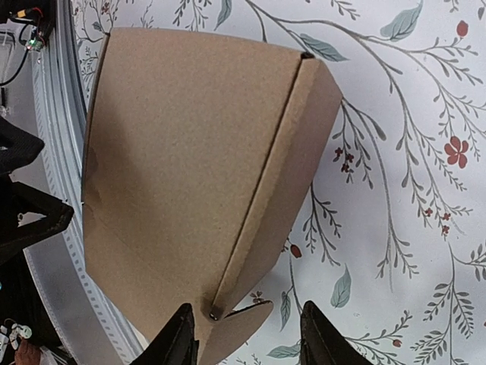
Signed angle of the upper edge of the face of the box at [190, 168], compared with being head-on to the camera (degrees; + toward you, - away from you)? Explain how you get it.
Normal (right, down, forward): [-0.48, 0.15, -0.87]
Result: 8
